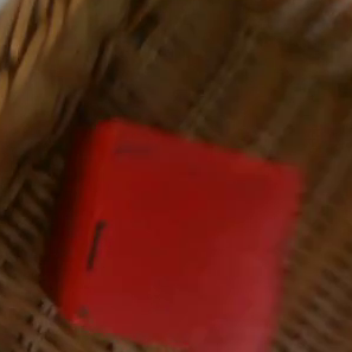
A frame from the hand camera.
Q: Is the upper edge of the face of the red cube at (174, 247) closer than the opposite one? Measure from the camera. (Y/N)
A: Y
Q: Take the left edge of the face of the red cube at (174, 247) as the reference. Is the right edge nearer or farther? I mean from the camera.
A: farther
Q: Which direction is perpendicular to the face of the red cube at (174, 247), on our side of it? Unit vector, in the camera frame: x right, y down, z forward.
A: x=0.31, y=0.10, z=-0.95
